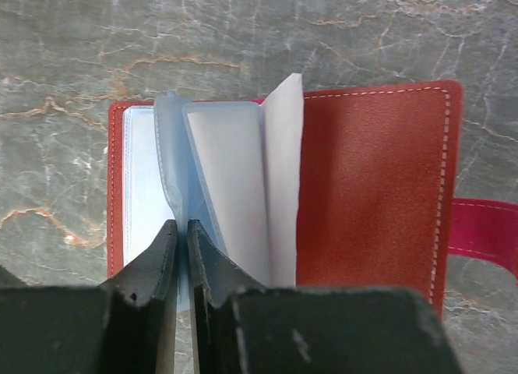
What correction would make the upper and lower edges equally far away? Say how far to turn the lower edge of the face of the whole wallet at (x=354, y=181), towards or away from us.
turn it 2 degrees towards us
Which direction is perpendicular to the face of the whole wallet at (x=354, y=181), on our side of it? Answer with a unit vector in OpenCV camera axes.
[-0.15, 0.06, -0.99]
